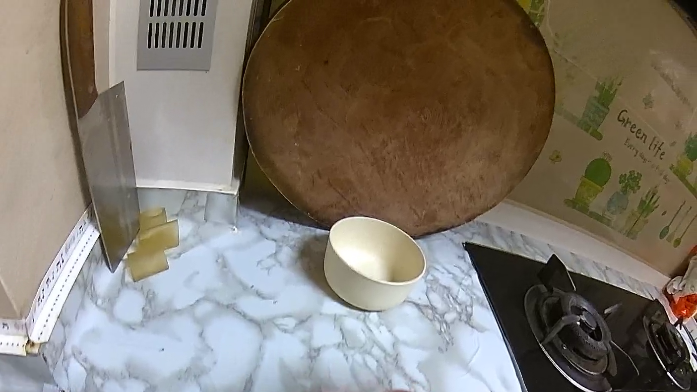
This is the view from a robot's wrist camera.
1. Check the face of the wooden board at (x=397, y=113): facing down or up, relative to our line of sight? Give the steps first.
Normal (right, down, forward): (0.17, 0.57, -0.81)
Result: down
